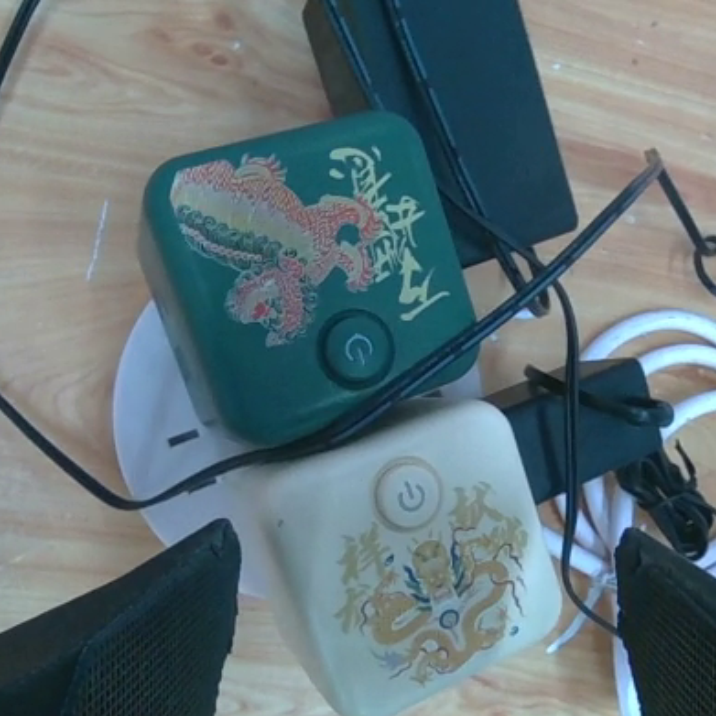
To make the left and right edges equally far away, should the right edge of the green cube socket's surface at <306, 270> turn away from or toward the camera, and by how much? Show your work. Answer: Normal (right, down, forward): x=0.27, y=-0.05, z=-0.96
Result: turn it 12 degrees toward the camera
